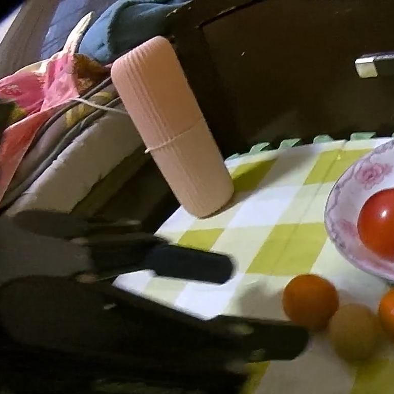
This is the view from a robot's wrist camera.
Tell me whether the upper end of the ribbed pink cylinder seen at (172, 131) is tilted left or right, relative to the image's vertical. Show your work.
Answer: Ends: upper (130, 50); lower (218, 212)
Result: Left.
